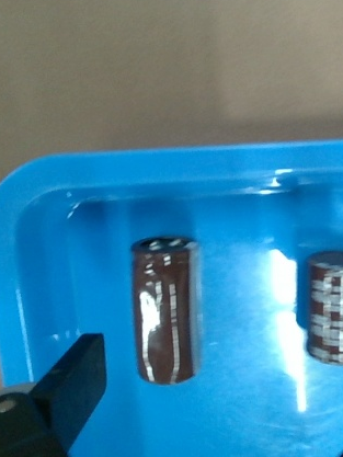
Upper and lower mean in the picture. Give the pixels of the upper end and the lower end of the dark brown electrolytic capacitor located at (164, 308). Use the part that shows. (162, 237) and (166, 384)
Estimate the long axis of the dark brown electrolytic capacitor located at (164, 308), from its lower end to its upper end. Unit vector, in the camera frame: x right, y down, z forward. (-0.02, -0.95, -0.31)
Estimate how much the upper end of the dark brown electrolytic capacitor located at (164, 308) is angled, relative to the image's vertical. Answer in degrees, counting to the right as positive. -2
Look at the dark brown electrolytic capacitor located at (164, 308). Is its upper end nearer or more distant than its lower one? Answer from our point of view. nearer
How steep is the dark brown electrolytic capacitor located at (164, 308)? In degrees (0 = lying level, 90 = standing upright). 5°
